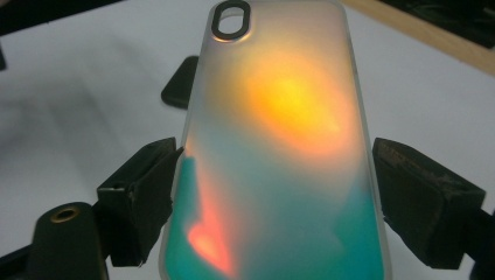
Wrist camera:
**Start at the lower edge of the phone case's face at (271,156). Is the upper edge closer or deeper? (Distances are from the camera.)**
deeper

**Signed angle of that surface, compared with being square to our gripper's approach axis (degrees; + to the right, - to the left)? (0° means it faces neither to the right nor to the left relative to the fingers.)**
-5

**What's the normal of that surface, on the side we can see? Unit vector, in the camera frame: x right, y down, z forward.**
(-0.06, -0.41, -0.91)

